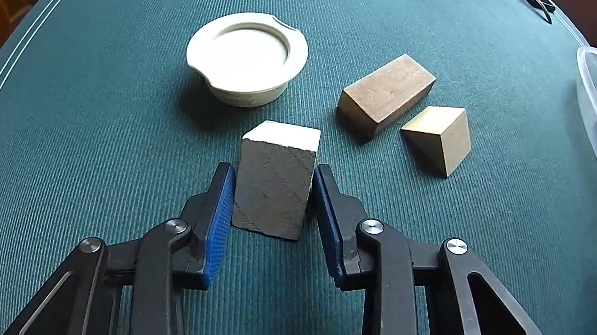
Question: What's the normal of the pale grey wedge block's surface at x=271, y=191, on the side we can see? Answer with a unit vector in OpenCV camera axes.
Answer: x=-0.11, y=0.34, z=-0.93

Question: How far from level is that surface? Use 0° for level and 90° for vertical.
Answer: 47 degrees.

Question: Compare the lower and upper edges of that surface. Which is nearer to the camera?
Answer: The upper edge.

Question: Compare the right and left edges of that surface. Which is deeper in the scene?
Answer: The left edge.

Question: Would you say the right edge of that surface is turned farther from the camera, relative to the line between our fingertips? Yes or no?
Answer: No.

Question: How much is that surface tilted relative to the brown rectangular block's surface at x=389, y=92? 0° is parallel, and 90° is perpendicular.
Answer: 47 degrees.

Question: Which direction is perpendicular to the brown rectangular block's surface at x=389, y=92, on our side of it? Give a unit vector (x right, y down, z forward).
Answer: x=0.10, y=-0.43, z=-0.90

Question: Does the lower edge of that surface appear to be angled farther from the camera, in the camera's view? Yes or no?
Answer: No.

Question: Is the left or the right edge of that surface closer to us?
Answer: The left edge.

